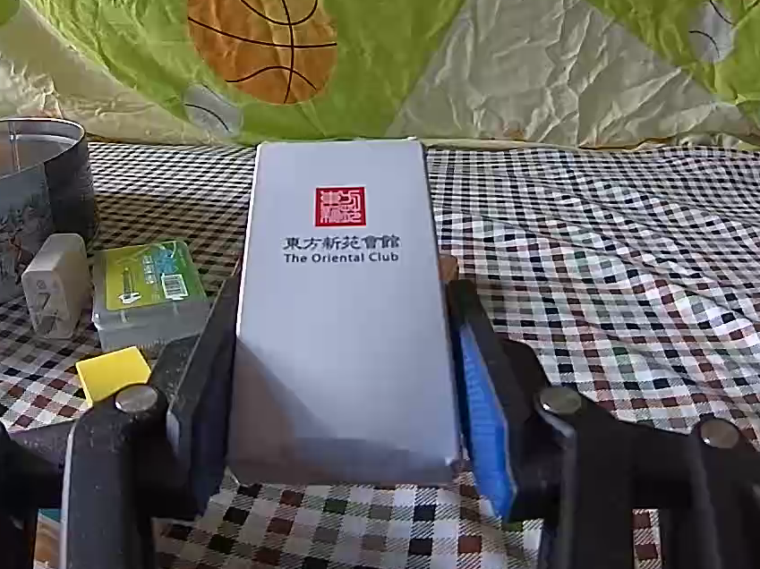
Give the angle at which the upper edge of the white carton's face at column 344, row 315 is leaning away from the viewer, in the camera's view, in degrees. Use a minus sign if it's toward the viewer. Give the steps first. Normal (right, down, forward): [0.03, -0.50, -0.87]
Result: 27
